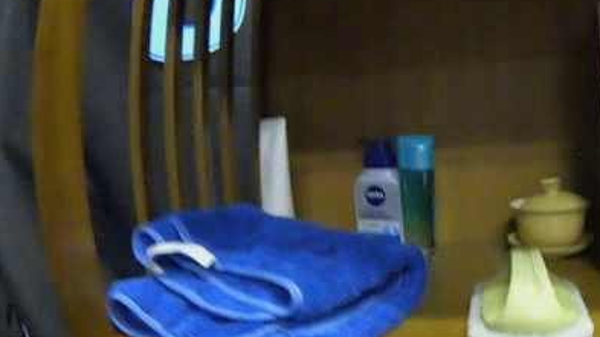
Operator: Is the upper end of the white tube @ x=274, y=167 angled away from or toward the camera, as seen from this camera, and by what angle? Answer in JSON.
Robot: {"direction": "toward", "degrees": 5}
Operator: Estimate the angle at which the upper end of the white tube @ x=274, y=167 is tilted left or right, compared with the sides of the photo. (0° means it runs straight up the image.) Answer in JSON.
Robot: {"direction": "left", "degrees": 4}
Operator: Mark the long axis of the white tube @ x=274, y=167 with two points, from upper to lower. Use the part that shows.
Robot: x=271, y=117 and x=278, y=218
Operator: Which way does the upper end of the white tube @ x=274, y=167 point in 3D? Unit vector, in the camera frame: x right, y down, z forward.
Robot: x=-0.06, y=-0.99, z=-0.09
